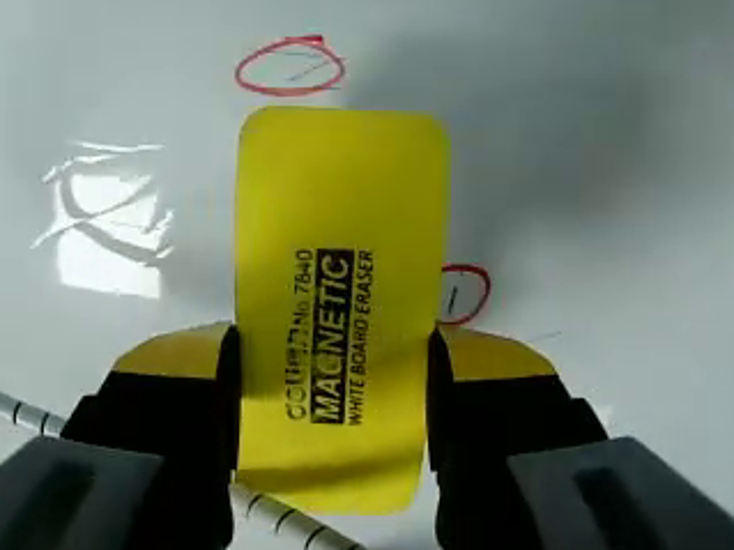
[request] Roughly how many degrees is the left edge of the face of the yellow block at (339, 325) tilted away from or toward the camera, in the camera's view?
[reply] 2° toward the camera
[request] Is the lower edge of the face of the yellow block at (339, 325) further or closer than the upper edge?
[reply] further
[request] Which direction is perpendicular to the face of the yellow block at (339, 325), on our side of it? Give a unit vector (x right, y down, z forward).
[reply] x=0.09, y=0.19, z=-0.98
